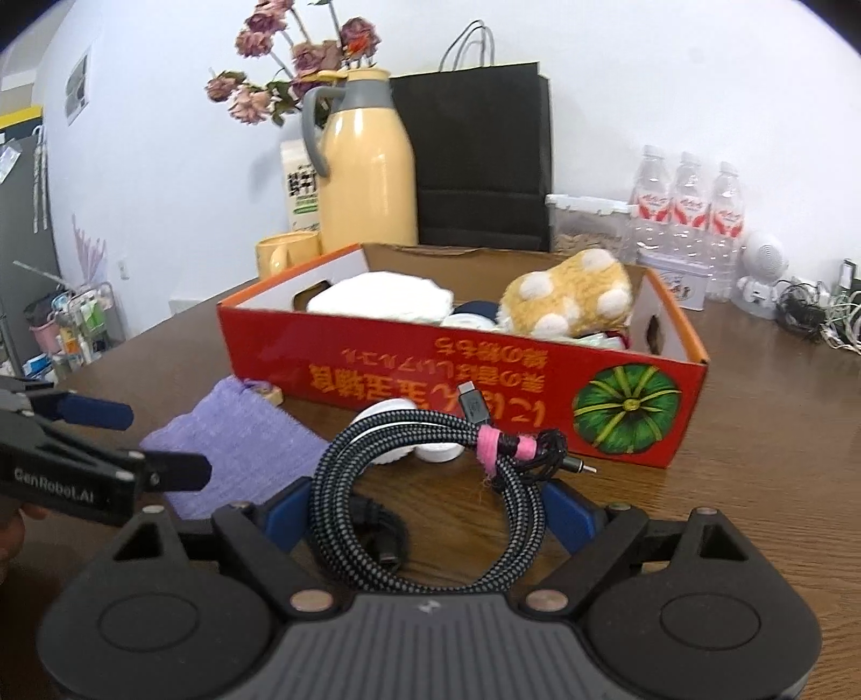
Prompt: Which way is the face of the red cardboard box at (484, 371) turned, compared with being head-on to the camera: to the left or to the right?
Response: to the left

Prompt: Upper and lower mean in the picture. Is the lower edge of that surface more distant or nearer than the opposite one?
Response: more distant

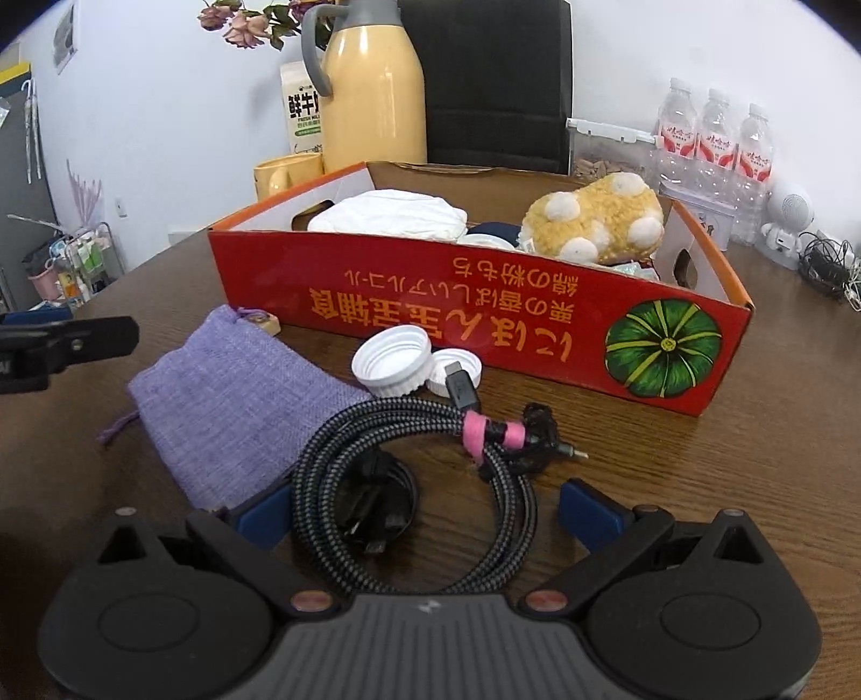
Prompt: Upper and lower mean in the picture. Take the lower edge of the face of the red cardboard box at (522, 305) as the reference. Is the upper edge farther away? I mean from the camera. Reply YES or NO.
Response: NO

